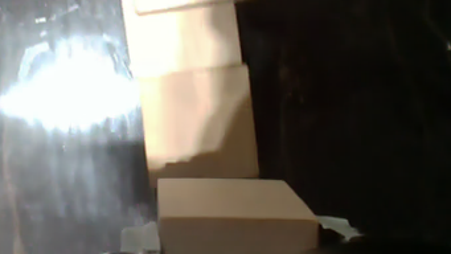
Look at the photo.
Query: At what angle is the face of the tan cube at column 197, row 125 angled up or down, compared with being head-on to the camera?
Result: 6° down
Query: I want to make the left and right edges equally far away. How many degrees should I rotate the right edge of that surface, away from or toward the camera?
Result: Turn it 5° toward the camera
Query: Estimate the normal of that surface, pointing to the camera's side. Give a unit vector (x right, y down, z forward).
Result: (0.14, 0.11, -0.98)
